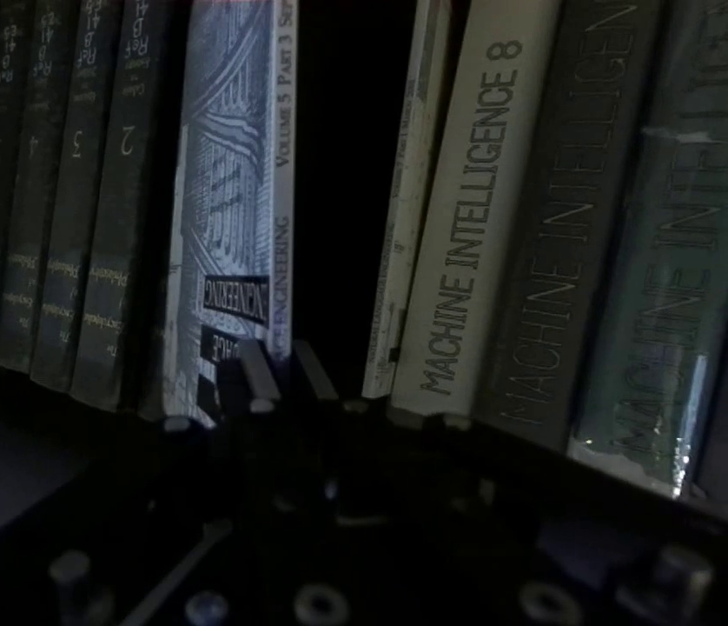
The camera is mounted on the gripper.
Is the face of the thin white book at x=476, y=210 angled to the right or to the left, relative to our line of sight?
Left.
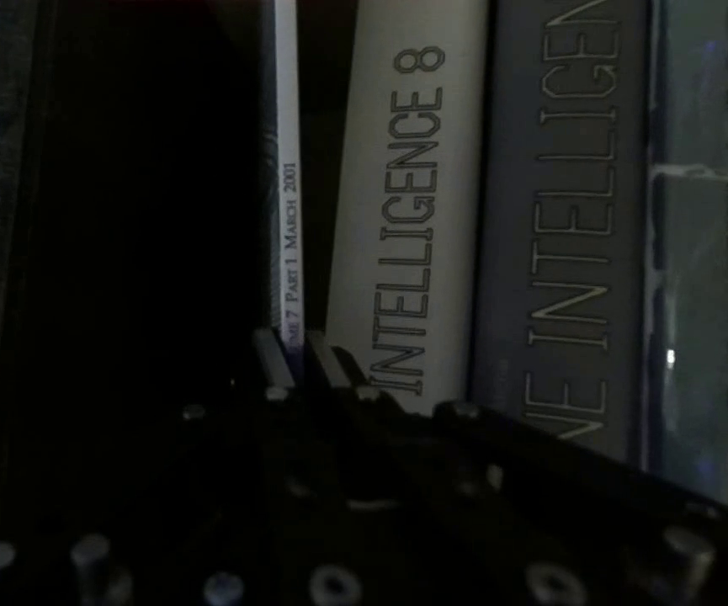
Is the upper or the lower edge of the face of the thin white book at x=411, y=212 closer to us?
Lower.
